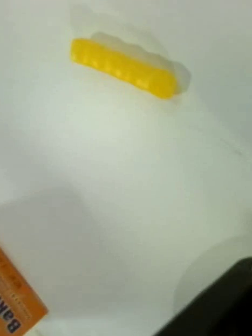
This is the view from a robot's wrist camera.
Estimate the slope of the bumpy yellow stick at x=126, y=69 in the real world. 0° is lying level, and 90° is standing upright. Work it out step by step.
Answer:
Ends: right x=176, y=90; left x=71, y=45
Axis, left to right (right, down, forward): (0.86, 0.38, -0.34)
Up: (-0.50, 0.36, -0.78)
Result: 2 degrees
